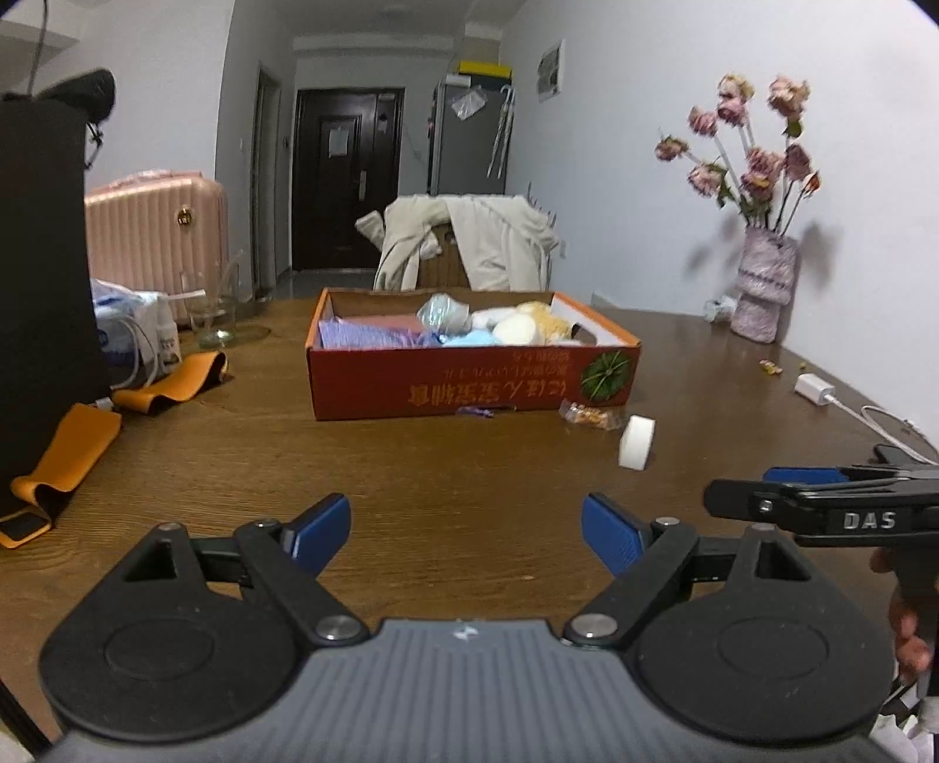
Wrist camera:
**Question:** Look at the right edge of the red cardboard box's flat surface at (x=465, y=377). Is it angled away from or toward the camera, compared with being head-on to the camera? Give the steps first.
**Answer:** Normal (right, down, forward): (0.23, 0.47, -0.85)
Result: away from the camera

